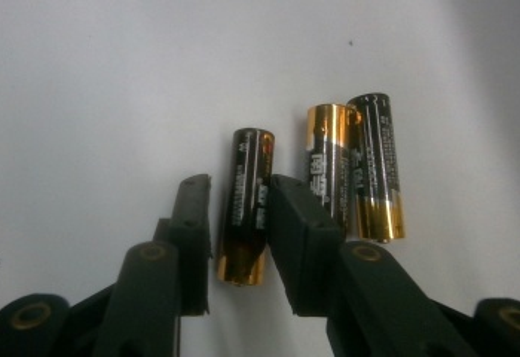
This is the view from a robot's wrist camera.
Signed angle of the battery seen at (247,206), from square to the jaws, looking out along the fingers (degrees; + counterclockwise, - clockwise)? -8
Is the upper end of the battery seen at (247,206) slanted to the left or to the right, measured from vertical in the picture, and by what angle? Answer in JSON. {"direction": "right", "degrees": 7}
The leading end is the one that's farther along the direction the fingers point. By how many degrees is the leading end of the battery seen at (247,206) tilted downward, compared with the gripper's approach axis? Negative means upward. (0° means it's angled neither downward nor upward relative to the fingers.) -67
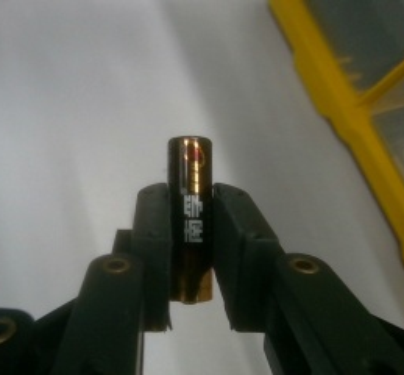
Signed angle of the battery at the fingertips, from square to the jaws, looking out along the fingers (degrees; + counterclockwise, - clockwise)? 1
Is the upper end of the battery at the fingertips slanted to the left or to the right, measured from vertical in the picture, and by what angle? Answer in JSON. {"direction": "none", "degrees": 0}
